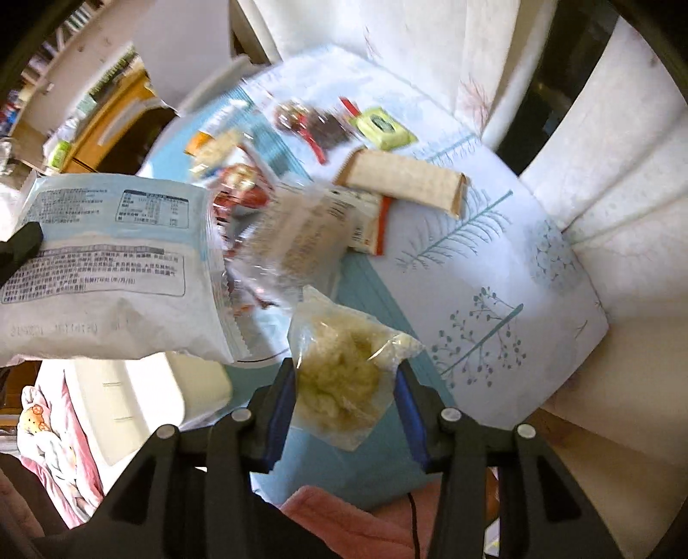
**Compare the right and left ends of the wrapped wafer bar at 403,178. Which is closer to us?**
The right end

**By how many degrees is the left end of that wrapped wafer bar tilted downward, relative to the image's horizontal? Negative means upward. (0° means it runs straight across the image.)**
-15

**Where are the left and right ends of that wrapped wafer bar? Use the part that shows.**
341,163 and 464,197

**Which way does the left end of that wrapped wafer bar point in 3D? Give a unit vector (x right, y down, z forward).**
x=-0.90, y=-0.33, z=0.27

